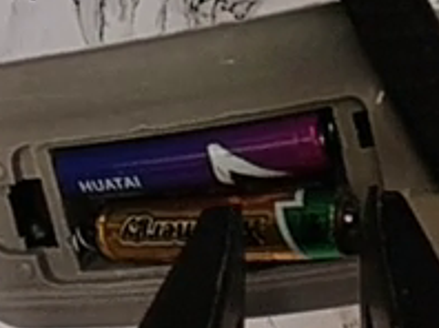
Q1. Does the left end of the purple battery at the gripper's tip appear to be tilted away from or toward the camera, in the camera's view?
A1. Away from the camera.

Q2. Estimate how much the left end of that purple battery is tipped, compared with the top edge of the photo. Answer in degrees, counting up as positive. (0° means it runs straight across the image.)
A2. -7

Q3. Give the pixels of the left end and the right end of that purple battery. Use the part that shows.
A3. (55, 176) and (333, 142)

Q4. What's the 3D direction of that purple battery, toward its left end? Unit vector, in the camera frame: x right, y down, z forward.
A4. [-0.95, 0.13, 0.29]

